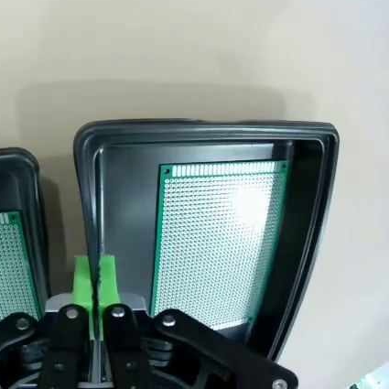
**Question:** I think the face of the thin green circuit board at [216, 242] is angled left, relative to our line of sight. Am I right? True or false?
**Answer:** false

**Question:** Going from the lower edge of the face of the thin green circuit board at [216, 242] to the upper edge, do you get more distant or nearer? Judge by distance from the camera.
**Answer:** nearer

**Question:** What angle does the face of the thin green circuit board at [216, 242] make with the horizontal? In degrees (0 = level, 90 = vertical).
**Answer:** 1°

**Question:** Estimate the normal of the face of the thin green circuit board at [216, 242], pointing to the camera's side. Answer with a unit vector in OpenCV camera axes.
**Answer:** x=0.37, y=0.37, z=-0.85

